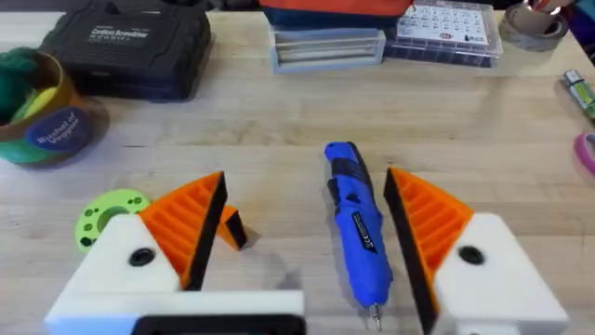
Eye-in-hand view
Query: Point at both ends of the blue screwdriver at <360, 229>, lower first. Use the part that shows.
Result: <380, 330> and <342, 140>
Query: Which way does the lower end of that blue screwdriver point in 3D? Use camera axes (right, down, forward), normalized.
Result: [0.09, 0.84, -0.53]
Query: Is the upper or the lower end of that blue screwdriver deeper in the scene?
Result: The upper end.
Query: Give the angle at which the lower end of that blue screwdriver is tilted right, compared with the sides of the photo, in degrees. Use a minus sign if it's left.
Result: 11
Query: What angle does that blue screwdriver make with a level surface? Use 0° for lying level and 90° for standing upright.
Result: 2°.
